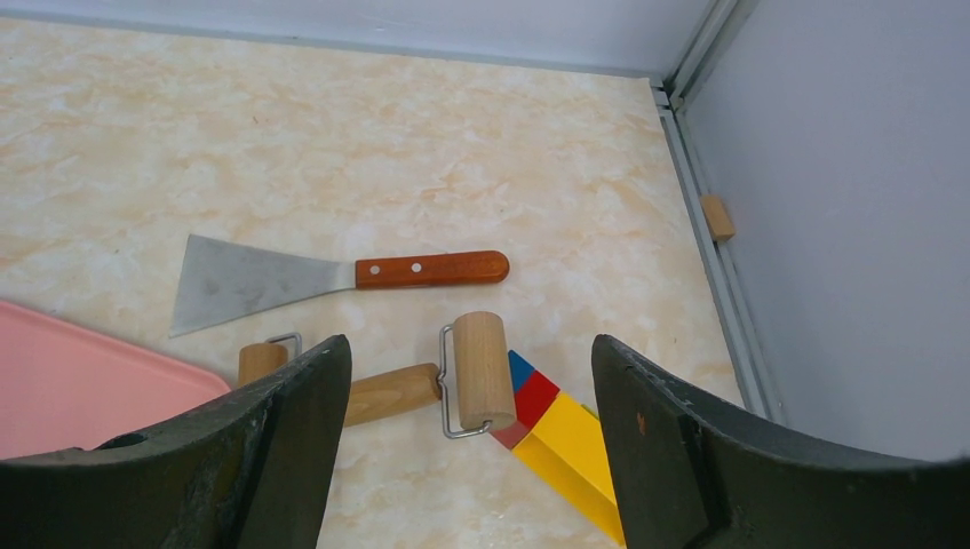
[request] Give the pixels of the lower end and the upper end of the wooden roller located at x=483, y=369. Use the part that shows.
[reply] x=489, y=429 and x=477, y=311
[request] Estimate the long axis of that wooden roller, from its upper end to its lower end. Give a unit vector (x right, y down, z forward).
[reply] [0.09, 0.80, -0.59]
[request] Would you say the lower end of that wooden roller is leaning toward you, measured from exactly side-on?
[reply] yes
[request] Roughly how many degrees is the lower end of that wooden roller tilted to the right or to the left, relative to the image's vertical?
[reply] 6° to the right
